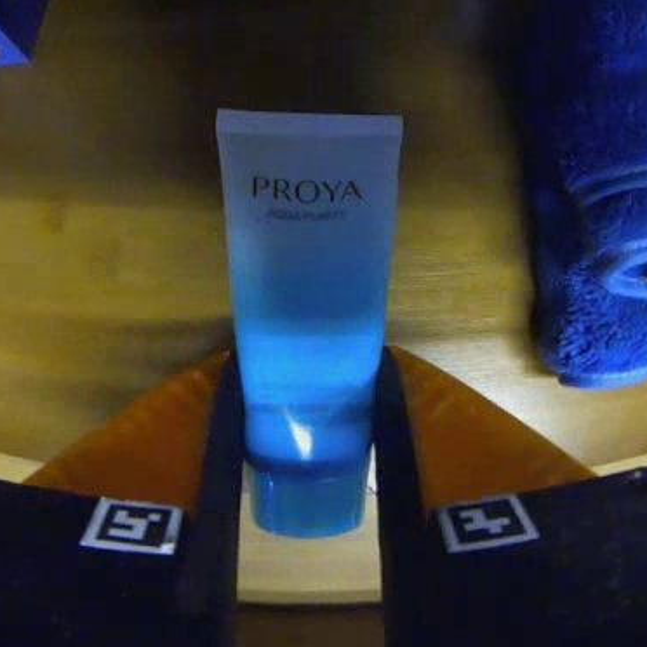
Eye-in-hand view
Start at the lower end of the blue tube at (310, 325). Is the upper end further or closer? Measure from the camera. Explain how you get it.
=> Ends: upper (314, 110); lower (306, 536)
Axis, lower to upper (right, down, forward): x=0.02, y=-0.89, z=-0.46
Result: closer
